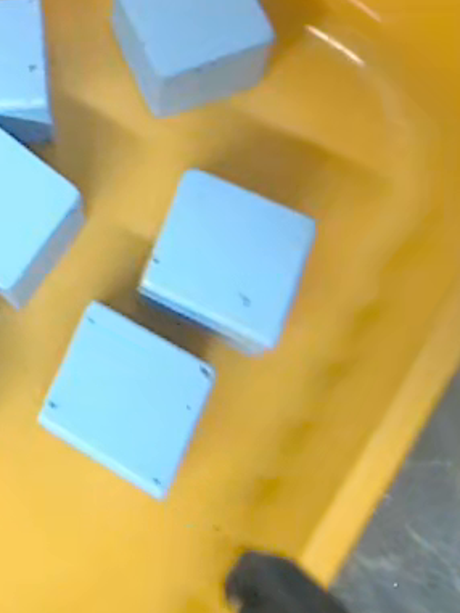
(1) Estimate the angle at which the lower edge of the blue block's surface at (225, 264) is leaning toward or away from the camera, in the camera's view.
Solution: toward the camera by 11°
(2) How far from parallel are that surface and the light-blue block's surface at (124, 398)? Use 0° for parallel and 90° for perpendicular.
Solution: 0°
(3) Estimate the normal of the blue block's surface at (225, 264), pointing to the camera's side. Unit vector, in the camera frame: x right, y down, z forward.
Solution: x=0.12, y=-0.15, z=-0.98
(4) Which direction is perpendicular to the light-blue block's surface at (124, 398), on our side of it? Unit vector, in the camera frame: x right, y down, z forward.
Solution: x=0.12, y=-0.15, z=-0.98
